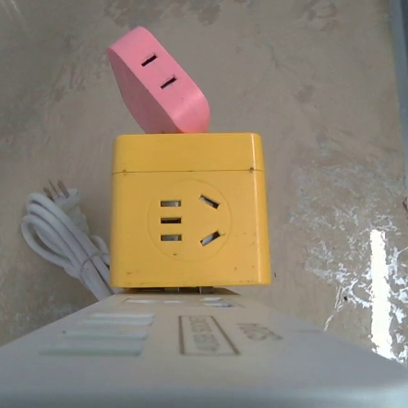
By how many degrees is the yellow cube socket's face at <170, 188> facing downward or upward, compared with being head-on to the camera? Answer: Up by 14 degrees.
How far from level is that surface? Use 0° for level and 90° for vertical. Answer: 16 degrees.
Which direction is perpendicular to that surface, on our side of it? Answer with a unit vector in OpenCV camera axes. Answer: (0.06, -0.21, -0.98)
